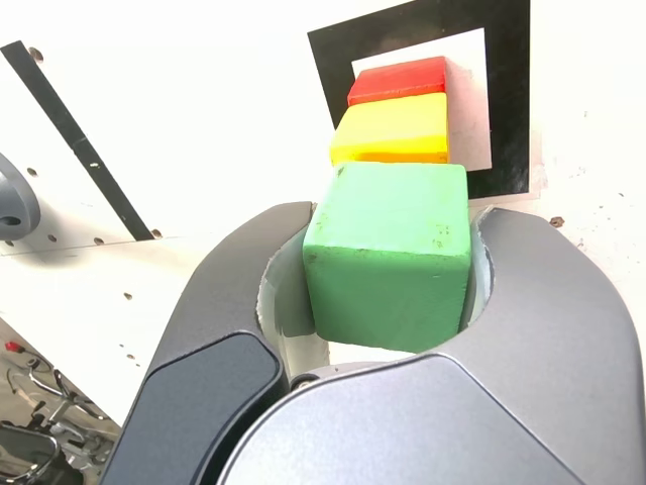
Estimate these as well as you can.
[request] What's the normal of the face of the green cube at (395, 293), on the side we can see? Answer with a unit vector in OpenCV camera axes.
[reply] [-0.23, 0.55, -0.80]
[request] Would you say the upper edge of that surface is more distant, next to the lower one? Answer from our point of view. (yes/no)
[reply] No
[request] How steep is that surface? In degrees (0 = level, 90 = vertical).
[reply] 5 deg
